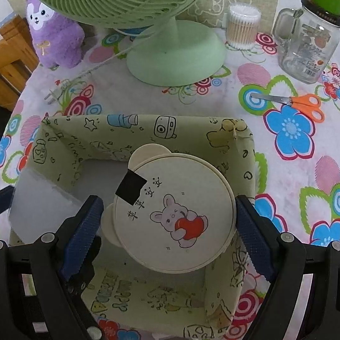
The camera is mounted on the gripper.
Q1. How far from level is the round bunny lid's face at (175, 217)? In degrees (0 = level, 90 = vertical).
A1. 11°

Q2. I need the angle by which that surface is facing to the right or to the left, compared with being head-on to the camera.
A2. 1° left

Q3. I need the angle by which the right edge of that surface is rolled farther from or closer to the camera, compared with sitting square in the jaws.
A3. 4° closer

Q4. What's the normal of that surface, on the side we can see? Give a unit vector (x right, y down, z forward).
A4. [-0.06, -0.11, -0.99]

